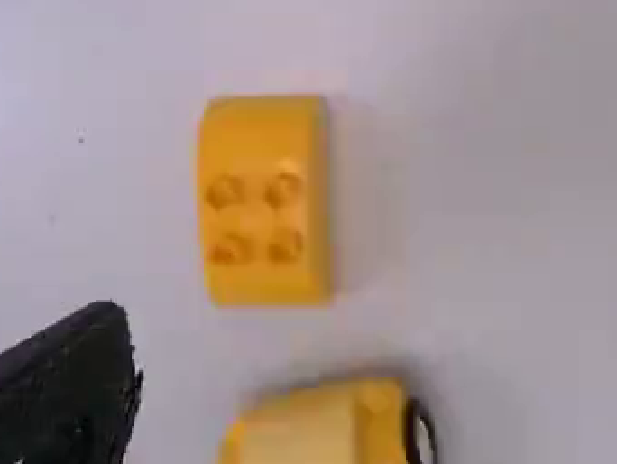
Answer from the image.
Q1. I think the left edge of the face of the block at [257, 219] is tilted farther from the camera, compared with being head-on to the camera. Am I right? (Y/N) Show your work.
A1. Normal (right, down, forward): [-0.23, 0.28, -0.93]
Result: Y

